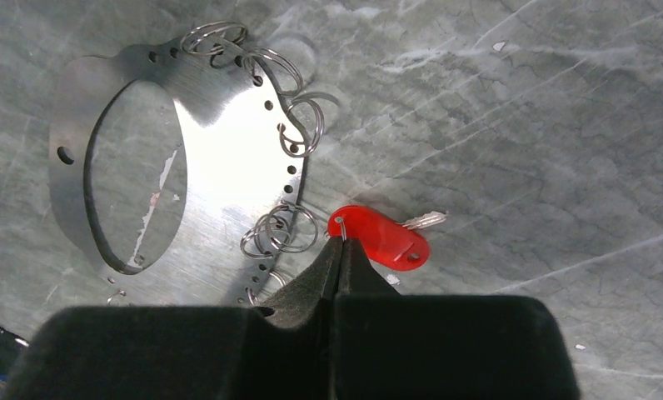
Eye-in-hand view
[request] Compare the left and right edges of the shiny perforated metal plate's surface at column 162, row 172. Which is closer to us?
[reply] Right.
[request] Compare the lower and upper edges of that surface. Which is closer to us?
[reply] Upper.
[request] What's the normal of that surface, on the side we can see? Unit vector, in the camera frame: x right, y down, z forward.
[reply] x=-0.25, y=0.47, z=-0.85
